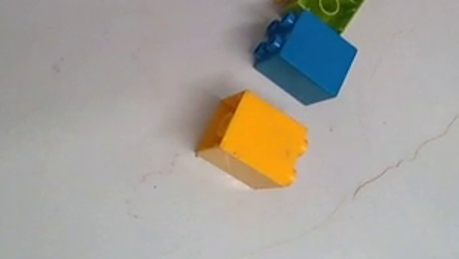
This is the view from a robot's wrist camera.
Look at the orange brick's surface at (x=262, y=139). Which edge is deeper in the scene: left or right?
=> Right
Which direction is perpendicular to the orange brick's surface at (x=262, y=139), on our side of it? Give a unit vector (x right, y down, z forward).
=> x=0.37, y=-0.08, z=-0.93
